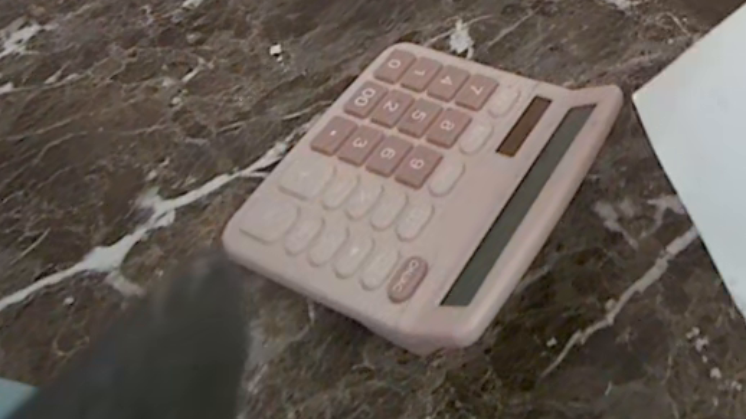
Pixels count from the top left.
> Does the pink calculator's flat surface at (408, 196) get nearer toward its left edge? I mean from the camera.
nope
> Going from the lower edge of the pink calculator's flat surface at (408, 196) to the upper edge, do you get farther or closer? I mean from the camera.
farther
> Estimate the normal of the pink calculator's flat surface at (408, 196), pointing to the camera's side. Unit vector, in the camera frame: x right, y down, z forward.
(-0.31, -0.65, -0.69)
